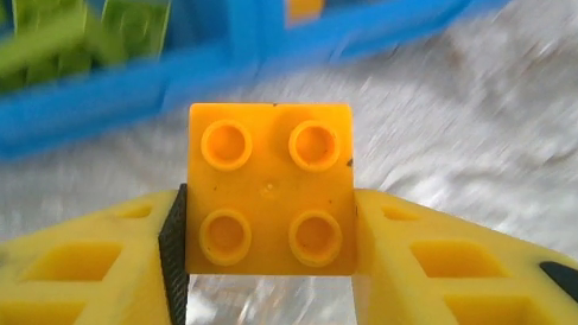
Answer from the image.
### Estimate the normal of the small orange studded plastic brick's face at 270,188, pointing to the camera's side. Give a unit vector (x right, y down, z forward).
(0.06, 0.06, -1.00)

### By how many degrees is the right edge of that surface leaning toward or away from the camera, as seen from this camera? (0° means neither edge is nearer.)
away from the camera by 1 deg

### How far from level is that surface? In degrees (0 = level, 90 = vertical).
16 deg

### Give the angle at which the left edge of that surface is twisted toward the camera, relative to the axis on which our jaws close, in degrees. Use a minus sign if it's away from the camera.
1

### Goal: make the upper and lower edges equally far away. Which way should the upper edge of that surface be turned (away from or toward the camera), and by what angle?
turn it away from the camera by 6 deg

